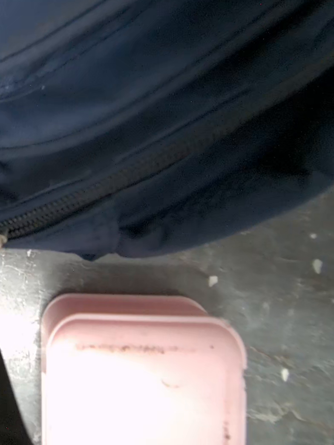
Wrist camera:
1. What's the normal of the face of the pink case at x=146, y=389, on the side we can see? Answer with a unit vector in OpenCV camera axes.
[0.45, 0.13, -0.88]
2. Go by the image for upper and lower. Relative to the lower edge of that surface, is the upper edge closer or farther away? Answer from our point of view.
closer
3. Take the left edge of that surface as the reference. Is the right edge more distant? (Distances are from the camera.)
yes
